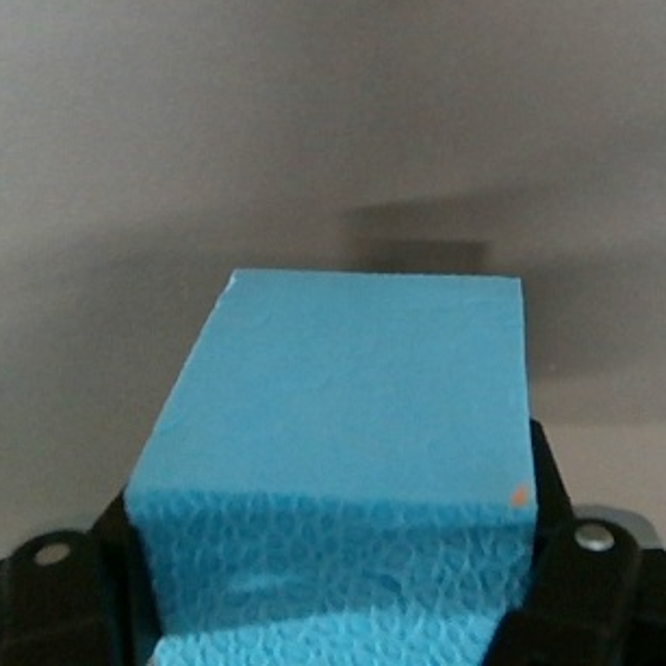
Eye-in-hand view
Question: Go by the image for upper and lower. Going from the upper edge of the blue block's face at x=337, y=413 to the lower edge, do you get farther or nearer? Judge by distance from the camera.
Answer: nearer

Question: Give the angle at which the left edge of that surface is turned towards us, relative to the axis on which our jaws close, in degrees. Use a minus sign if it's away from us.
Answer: 0

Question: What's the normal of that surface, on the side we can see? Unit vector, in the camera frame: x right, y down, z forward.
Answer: (-0.06, -0.82, -0.57)

